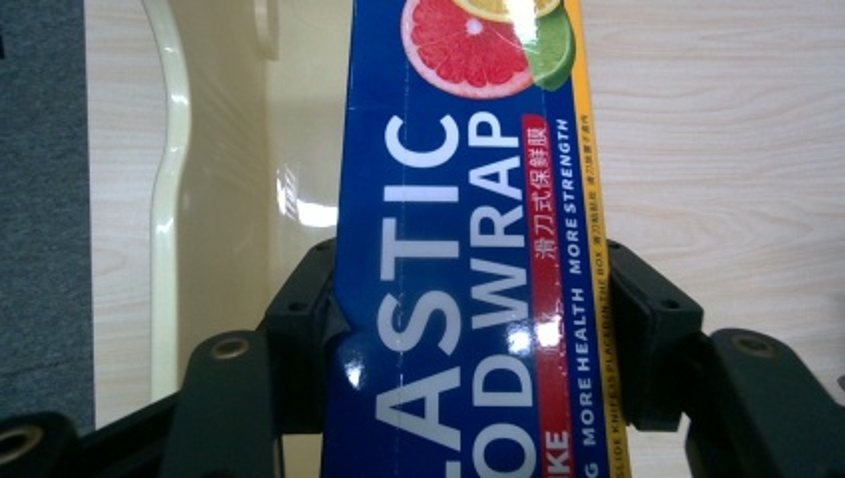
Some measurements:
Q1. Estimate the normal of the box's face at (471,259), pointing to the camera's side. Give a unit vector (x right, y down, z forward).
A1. (0.02, -0.27, -0.96)

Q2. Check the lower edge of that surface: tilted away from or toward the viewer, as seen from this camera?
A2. Toward.

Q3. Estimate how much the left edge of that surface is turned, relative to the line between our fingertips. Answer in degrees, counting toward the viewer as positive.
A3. 1

